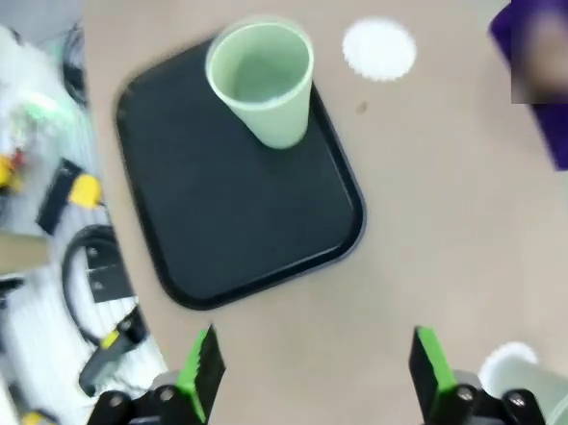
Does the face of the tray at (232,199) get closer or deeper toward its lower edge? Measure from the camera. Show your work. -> Normal (right, down, forward): [-0.11, -0.11, -0.99]
Result: Closer
